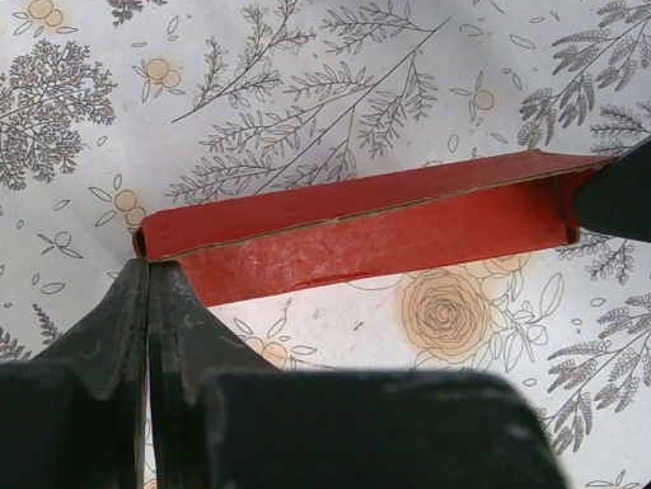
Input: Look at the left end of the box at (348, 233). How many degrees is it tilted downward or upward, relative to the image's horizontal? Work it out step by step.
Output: Ends: left (138, 268); right (614, 188)
Result: downward by 10 degrees
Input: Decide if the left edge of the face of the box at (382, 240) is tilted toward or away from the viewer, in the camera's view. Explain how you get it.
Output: Normal (right, down, forward): [0.32, 0.34, -0.89]
Result: toward the viewer
